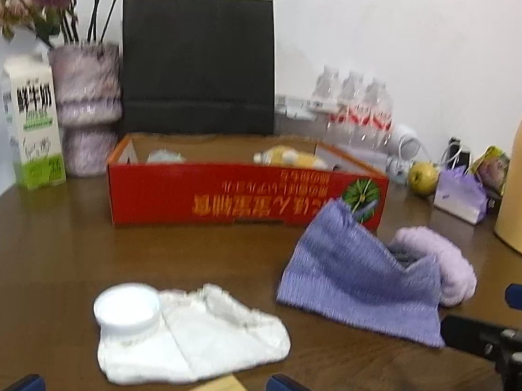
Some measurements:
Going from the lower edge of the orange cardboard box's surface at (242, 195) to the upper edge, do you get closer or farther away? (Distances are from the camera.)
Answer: closer
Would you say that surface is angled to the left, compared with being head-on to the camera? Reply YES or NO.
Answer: NO
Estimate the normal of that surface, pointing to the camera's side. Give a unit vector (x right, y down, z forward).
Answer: (0.25, 0.35, -0.90)
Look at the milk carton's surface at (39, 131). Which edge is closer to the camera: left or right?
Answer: left
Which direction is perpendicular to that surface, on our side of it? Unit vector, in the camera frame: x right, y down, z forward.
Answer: (0.79, 0.23, -0.56)
